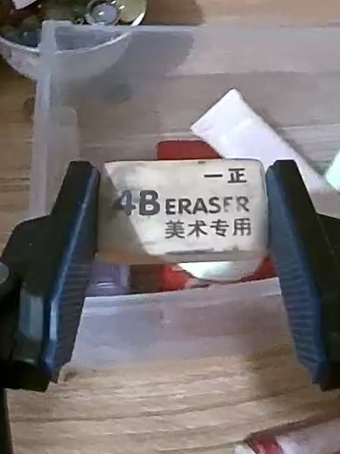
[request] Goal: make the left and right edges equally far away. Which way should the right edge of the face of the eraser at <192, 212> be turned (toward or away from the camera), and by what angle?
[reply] Turn it 3 degrees toward the camera
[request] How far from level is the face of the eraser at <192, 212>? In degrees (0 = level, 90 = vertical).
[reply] 22 degrees
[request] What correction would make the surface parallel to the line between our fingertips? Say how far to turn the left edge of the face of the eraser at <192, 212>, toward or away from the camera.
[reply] Turn it 2 degrees away from the camera
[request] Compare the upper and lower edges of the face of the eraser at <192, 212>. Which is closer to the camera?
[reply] Lower
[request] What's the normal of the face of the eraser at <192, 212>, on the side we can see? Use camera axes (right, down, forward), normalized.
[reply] (0.02, -0.24, -0.97)
